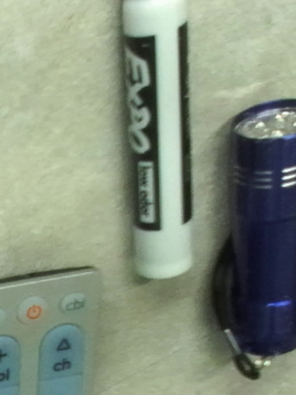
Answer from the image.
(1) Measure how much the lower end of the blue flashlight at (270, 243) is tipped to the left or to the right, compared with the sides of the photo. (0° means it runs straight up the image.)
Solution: 5 degrees left
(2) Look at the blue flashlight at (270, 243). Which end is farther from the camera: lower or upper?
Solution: lower
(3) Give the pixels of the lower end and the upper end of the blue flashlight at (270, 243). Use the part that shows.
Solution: (258, 378) and (284, 99)
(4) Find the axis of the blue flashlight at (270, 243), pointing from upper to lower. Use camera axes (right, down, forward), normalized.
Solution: [0.05, 0.88, 0.48]
